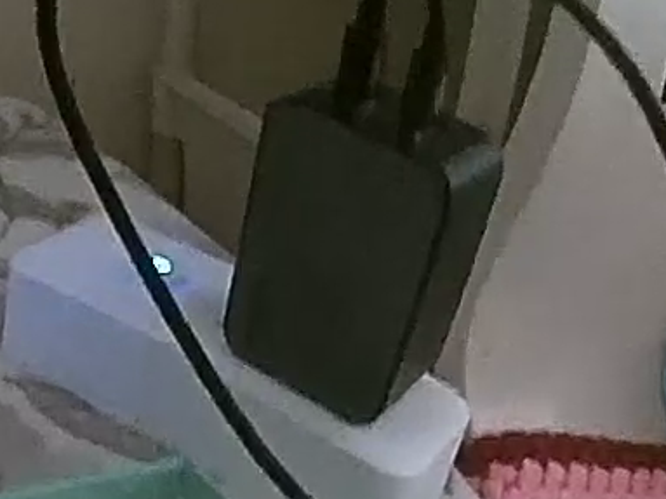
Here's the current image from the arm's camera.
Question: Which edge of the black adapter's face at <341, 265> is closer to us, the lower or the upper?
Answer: The upper edge

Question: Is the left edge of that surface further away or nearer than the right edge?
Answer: Further away

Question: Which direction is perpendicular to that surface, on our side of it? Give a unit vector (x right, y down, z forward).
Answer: x=-0.39, y=0.31, z=-0.86

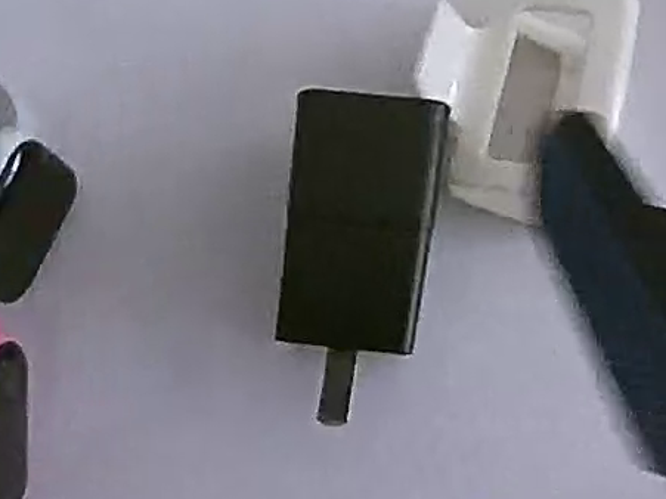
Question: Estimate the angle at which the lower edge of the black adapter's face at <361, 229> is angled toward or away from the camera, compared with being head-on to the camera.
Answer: Toward the camera by 3°

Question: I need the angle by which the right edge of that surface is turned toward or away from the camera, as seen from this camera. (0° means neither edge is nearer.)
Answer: Away from the camera by 1°

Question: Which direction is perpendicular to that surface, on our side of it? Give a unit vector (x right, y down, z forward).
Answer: x=0.00, y=-0.03, z=-1.00

